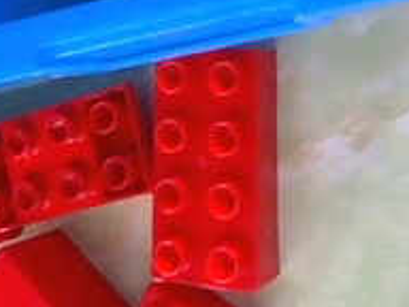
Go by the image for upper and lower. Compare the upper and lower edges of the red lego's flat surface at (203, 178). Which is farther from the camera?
Lower.

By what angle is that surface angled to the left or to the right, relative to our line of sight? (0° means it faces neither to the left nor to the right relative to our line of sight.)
Left by 20 degrees.

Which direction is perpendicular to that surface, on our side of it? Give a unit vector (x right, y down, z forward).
(-0.34, 0.11, -0.94)

